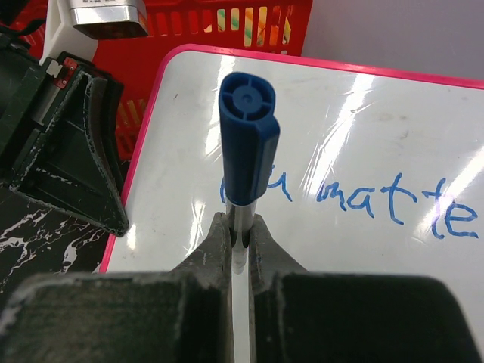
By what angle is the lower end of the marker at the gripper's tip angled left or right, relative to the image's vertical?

left by 4 degrees

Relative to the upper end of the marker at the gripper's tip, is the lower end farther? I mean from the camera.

yes

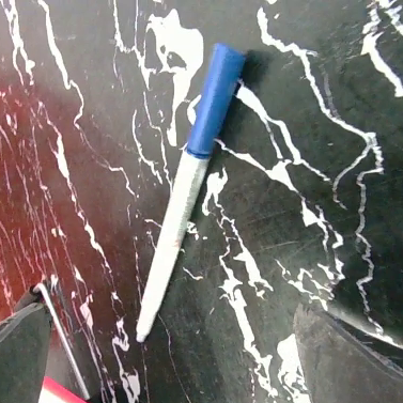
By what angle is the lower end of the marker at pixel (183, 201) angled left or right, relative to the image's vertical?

left by 17 degrees

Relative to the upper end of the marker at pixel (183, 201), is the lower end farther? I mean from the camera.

yes

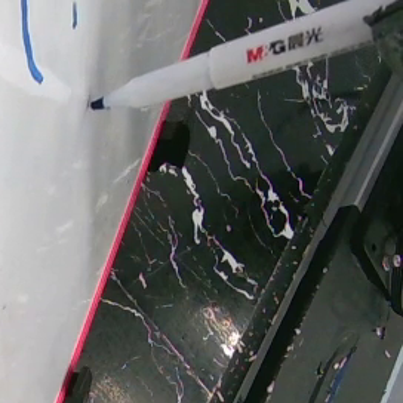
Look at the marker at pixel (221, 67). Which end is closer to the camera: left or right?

right

